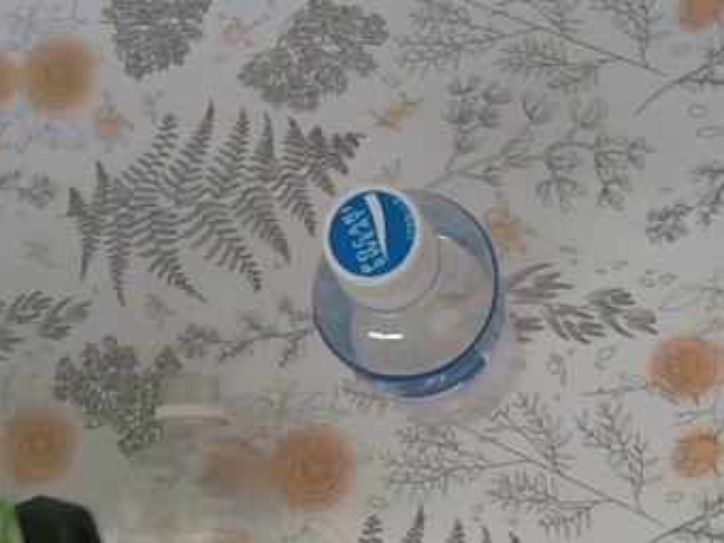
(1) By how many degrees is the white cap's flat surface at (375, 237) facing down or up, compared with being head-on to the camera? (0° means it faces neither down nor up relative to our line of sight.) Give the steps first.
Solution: Normal (right, down, forward): x=-0.22, y=-0.30, z=-0.93
Result: up by 20°
